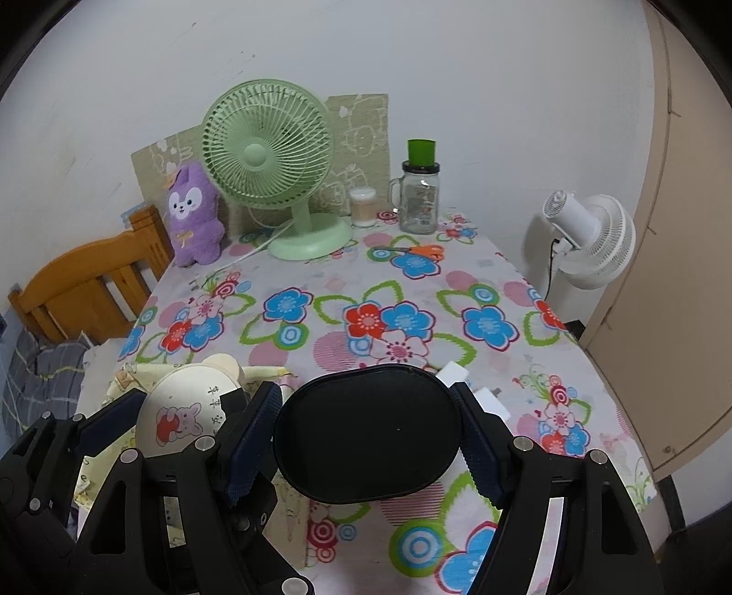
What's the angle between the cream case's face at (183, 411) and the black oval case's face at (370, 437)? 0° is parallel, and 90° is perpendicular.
5°.
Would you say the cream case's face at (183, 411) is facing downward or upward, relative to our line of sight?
Up.
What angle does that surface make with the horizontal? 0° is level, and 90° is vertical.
7°.
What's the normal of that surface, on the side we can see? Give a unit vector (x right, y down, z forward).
[-0.03, -0.68, -0.73]
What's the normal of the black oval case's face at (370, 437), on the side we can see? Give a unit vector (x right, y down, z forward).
[-0.11, -0.65, -0.75]
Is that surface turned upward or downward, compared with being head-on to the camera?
Up.
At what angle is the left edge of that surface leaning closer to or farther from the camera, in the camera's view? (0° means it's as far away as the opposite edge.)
5° farther.
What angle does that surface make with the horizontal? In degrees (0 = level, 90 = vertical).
9°.
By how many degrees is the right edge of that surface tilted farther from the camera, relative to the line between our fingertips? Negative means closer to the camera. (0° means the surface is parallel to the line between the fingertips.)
-7
